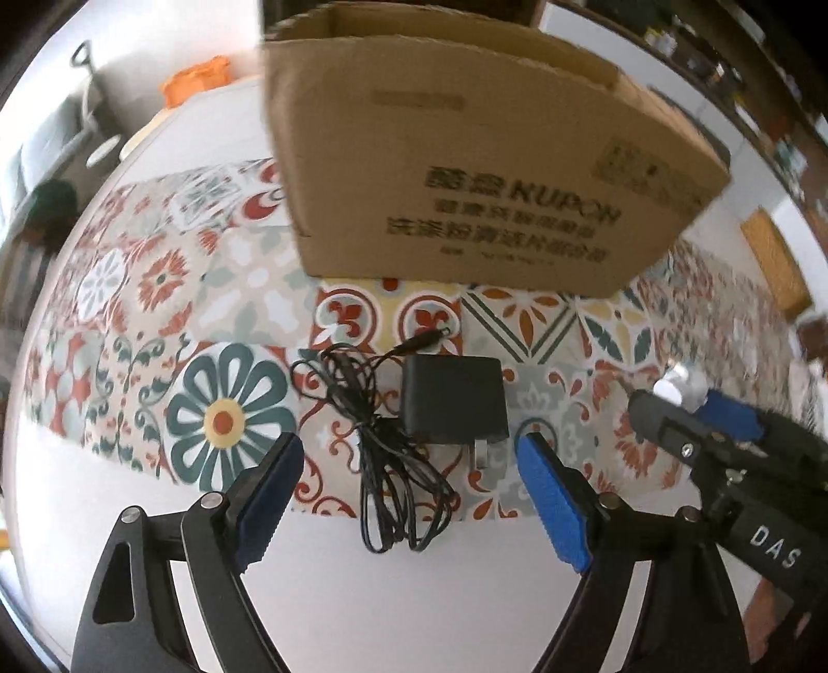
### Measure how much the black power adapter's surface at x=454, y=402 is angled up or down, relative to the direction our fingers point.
41 degrees up

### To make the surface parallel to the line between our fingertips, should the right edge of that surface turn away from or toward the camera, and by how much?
turn it 4 degrees toward the camera

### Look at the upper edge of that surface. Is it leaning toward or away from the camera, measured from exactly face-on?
away

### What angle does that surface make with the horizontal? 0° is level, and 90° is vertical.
4 degrees

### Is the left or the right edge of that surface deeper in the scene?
right

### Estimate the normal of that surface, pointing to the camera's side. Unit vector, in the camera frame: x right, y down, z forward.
[0.09, -0.48, -0.87]

